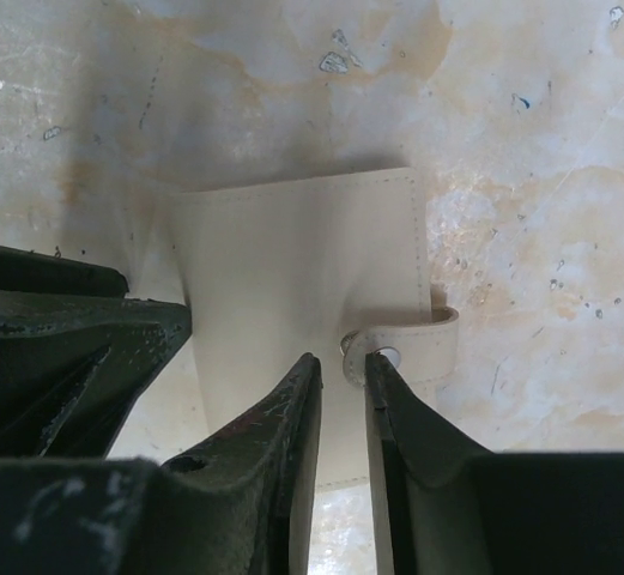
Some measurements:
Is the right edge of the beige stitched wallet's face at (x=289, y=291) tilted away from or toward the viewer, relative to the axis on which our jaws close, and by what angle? 5° away from the viewer.
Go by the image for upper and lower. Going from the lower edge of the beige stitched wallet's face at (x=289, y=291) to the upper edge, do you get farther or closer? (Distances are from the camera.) Closer.
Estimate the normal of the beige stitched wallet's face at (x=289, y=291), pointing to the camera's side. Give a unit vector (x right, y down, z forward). x=0.01, y=0.29, z=-0.96
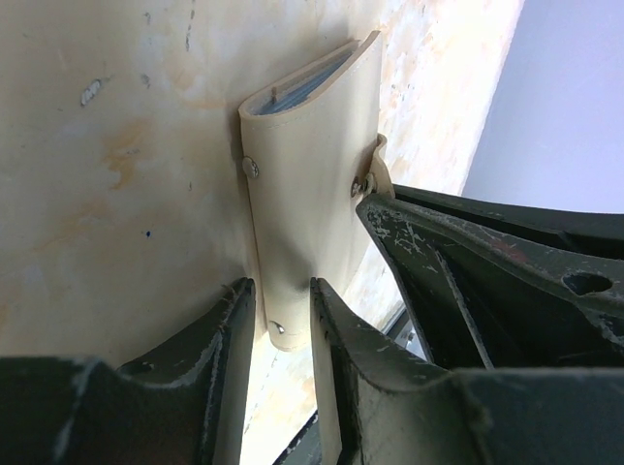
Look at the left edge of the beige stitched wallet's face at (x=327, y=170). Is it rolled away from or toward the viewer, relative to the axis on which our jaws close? Toward the viewer.
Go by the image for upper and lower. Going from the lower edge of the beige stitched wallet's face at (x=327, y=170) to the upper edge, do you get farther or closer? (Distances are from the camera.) Closer.
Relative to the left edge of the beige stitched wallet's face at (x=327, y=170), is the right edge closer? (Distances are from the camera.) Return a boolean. False
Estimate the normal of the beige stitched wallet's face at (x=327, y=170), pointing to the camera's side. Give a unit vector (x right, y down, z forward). x=0.84, y=0.34, z=-0.42
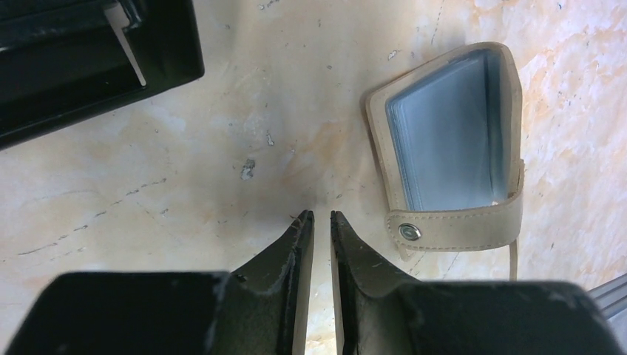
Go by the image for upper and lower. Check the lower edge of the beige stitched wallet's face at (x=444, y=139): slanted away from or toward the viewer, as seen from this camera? Away from the viewer.
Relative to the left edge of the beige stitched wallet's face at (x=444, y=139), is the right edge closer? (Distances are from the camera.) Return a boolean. False
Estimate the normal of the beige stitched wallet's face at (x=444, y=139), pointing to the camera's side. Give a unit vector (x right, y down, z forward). x=0.30, y=0.25, z=-0.92
